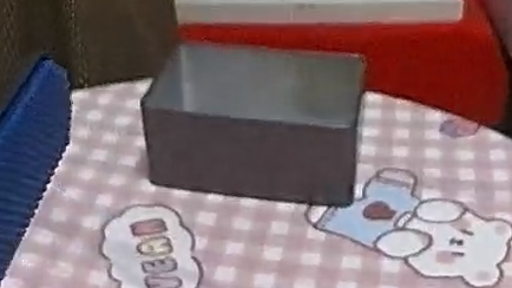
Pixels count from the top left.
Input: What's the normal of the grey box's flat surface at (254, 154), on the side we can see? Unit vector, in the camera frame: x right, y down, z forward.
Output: [-0.19, 0.57, -0.80]
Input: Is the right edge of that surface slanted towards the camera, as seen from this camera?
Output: yes
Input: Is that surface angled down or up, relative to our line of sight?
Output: down
